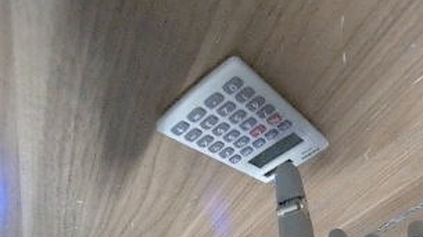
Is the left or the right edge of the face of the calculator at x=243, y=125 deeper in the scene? The right edge.
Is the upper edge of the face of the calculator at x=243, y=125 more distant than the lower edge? No.
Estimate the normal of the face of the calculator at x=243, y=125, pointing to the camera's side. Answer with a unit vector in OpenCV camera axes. (0.09, 0.77, -0.64)
